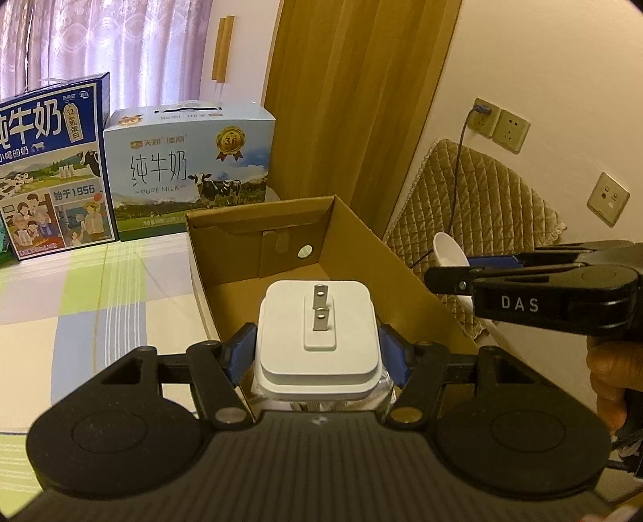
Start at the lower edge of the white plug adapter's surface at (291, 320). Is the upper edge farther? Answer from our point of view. yes
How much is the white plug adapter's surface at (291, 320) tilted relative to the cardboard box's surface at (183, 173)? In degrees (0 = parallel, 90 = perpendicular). 89 degrees
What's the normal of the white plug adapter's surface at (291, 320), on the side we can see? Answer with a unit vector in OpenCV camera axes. x=0.04, y=-0.71, z=-0.71
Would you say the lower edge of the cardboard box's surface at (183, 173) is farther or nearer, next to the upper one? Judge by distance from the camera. farther
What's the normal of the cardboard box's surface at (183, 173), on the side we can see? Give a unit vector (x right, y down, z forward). x=0.45, y=0.64, z=-0.63
